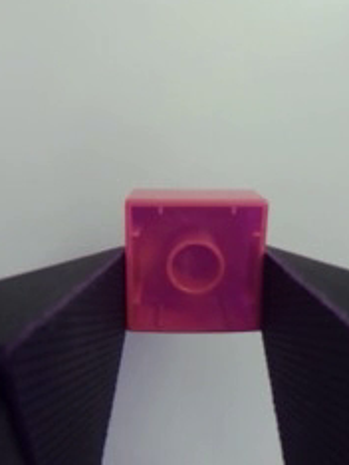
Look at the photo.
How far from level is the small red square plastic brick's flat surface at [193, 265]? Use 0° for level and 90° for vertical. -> 9 deg
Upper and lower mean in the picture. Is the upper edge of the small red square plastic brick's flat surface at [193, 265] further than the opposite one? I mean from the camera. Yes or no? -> no
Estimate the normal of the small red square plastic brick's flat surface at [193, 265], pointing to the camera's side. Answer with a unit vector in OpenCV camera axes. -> x=-0.02, y=0.29, z=-0.96
